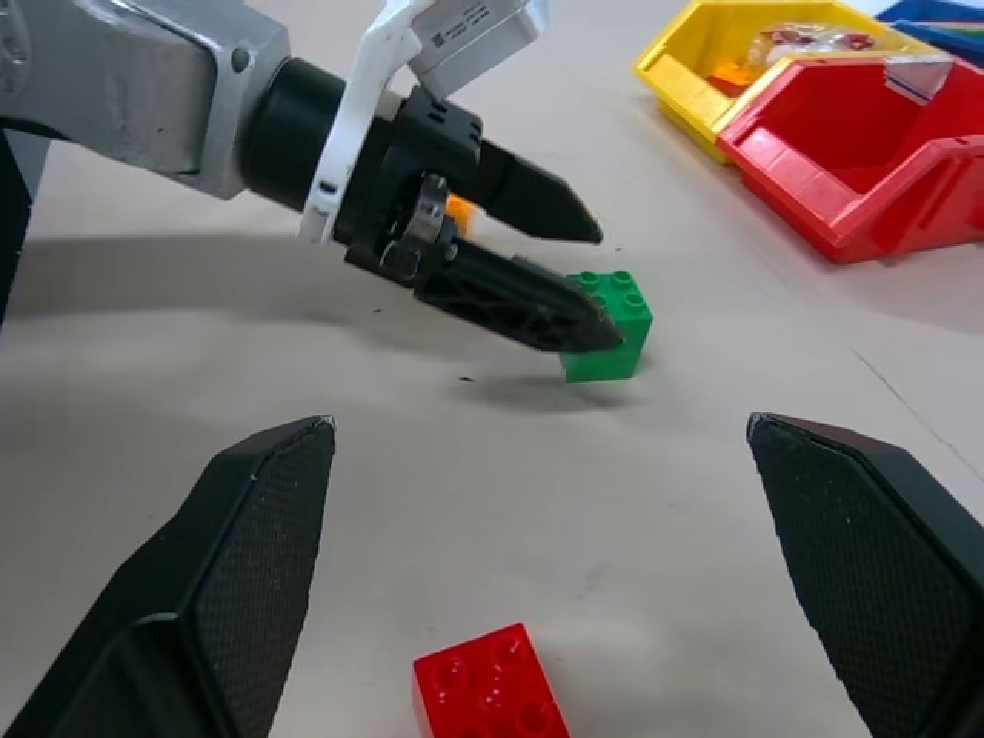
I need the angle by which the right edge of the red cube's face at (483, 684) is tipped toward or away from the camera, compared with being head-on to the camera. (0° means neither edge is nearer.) 7 degrees away
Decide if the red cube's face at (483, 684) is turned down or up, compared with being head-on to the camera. up
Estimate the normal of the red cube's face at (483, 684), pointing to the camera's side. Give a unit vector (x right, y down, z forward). [0.12, -0.67, -0.74]
